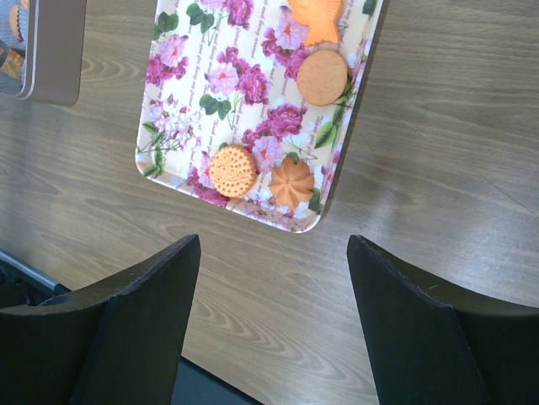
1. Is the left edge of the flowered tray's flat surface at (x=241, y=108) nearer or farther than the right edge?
farther
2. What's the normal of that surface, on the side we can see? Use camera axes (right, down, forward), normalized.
[-0.43, 0.11, -0.89]
